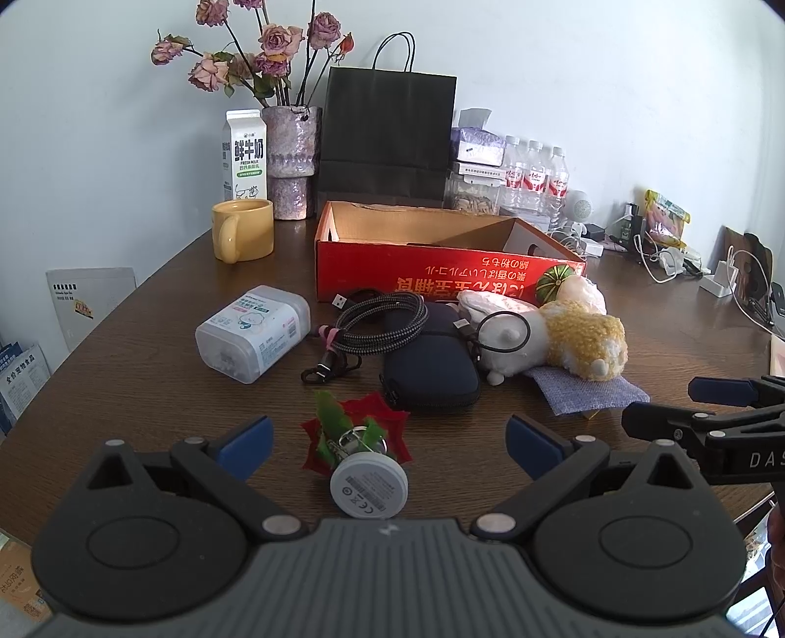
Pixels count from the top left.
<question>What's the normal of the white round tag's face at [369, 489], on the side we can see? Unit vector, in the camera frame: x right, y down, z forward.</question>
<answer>x=-0.07, y=0.15, z=-0.99</answer>
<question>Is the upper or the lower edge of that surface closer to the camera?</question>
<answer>upper</answer>
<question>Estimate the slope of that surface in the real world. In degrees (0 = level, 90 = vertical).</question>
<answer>70°</answer>
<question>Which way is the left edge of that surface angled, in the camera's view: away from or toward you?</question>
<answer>away</answer>
